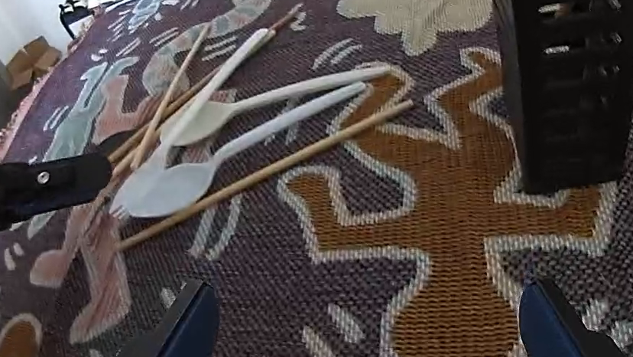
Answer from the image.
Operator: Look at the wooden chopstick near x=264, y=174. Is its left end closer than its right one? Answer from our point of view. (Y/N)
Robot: N
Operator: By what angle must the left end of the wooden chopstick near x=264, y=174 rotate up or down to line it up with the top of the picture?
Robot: turn it 27° up
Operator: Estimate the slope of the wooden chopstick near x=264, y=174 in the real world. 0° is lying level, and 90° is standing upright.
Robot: 0°
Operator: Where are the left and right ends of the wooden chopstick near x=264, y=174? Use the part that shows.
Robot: x=118, y=249 and x=412, y=102
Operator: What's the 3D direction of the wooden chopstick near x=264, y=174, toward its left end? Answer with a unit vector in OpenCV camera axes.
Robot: (-0.90, 0.44, 0.09)
